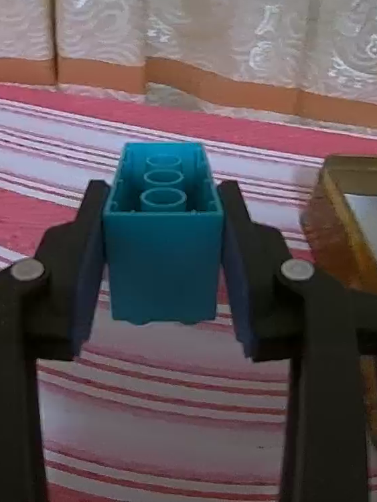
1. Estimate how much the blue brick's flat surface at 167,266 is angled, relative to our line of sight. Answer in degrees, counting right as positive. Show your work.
Normal (right, down, forward): (0.05, 0.59, -0.81)
Result: 0
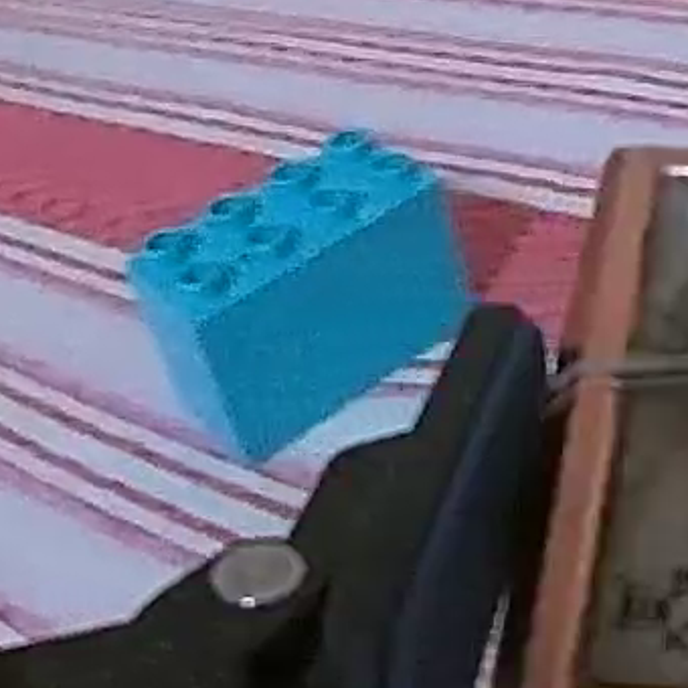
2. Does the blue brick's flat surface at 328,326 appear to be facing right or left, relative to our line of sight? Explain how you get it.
Normal (right, down, forward): (0.54, 0.40, -0.74)
Result: Right
